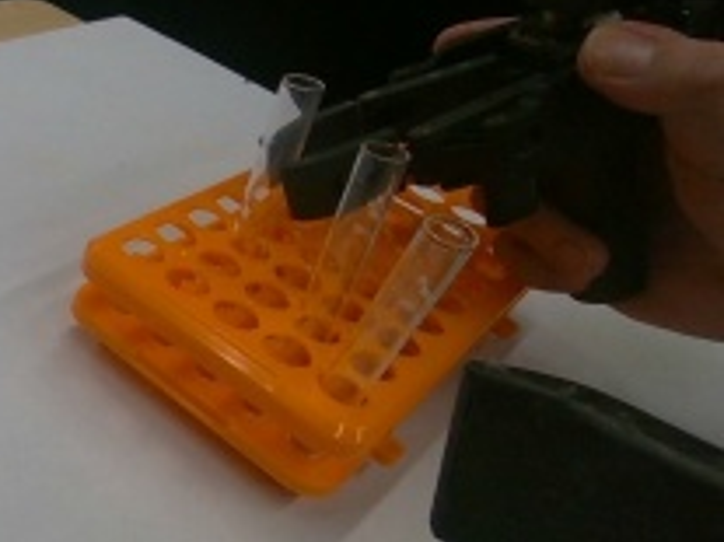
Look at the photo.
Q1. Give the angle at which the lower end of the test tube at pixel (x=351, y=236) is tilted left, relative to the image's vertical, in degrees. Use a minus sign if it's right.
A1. 22

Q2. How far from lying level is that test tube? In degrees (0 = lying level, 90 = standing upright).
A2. 80 degrees

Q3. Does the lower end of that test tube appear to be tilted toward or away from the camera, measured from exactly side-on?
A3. away from the camera

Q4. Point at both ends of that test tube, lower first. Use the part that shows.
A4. (x=314, y=325) and (x=390, y=141)

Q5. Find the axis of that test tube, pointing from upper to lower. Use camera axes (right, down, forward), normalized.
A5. [-0.30, 0.78, 0.56]

